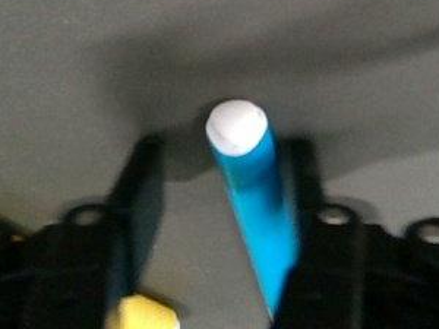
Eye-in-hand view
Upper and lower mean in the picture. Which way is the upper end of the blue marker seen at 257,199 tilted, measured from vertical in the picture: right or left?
left
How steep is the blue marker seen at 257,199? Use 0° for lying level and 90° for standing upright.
3°
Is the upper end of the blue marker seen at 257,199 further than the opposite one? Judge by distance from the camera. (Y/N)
N
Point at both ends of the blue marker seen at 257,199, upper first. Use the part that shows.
232,100 and 285,311
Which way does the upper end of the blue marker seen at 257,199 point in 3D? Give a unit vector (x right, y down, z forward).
(-0.20, -0.62, -0.76)
